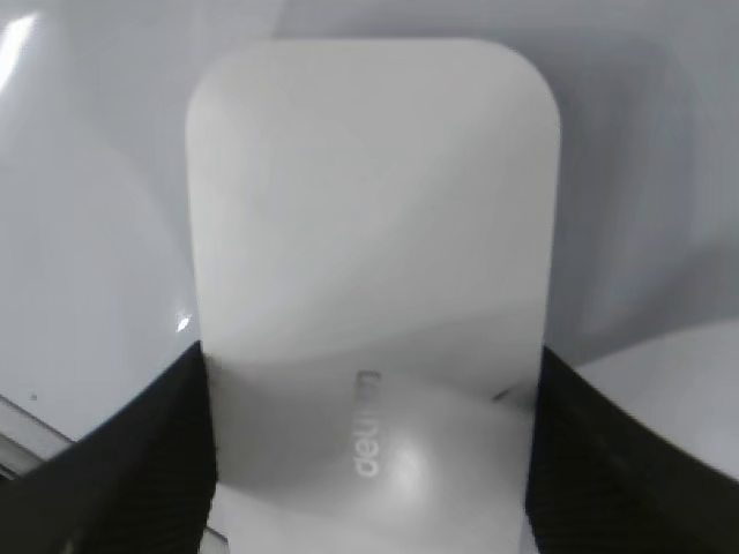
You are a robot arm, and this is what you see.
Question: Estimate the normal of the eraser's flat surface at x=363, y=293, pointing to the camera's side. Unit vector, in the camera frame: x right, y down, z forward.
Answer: (-0.09, 0.32, -0.94)

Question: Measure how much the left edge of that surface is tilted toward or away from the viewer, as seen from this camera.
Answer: 6° away.

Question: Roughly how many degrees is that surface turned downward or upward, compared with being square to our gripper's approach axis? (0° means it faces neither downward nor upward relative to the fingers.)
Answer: 8° up.

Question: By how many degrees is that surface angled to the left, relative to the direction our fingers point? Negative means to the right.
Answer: 6

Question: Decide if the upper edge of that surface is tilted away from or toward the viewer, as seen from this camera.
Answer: Toward.

